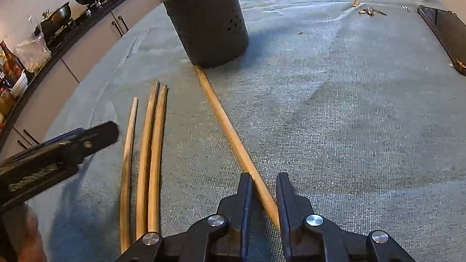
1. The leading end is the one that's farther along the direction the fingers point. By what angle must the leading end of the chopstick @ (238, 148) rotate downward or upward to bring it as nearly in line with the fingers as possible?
turn it 31 degrees down
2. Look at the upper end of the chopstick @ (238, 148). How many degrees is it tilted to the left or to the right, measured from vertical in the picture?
28 degrees left
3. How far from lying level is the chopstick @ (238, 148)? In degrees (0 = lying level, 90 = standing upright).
1 degree
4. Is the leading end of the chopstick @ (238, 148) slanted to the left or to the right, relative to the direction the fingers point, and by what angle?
30 degrees left
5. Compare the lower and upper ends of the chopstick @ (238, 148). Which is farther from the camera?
upper
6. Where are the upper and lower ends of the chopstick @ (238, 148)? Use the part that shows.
(196, 65) and (284, 229)
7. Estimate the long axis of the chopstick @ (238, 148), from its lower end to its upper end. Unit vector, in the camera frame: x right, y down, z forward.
x=-0.36, y=-0.66, z=0.66
